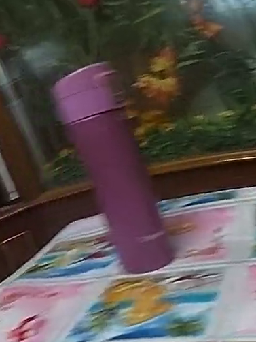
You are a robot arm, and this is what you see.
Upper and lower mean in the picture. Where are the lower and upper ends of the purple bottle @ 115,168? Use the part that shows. 152,270 and 74,70
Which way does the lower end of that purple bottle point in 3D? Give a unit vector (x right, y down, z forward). [0.32, 0.94, 0.15]
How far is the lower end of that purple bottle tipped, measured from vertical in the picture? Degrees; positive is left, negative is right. -21
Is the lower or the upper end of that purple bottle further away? lower
